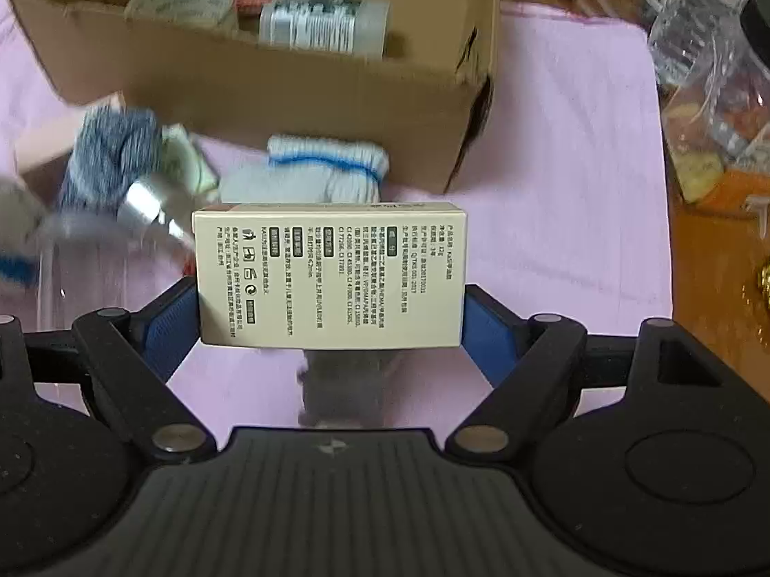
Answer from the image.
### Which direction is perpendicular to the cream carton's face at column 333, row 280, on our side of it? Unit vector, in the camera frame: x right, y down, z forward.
x=0.09, y=0.24, z=-0.97

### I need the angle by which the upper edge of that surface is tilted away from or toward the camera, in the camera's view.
13 deg toward.

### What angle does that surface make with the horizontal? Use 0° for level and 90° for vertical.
35 deg.

